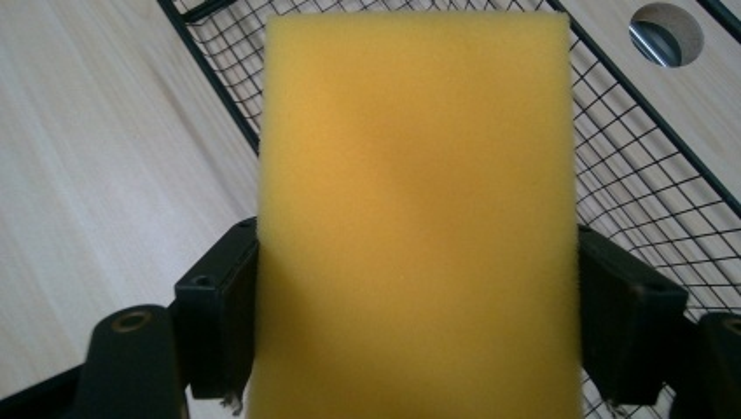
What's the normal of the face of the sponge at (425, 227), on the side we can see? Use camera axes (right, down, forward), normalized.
x=-0.01, y=-0.03, z=-1.00
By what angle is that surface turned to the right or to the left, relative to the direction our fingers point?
Left by 1 degree
